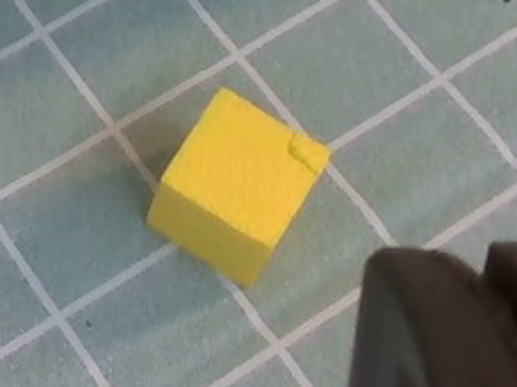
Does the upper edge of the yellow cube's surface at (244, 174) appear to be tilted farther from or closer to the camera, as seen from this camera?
farther from the camera

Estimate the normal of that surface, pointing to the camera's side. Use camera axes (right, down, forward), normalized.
x=0.18, y=-0.36, z=-0.91

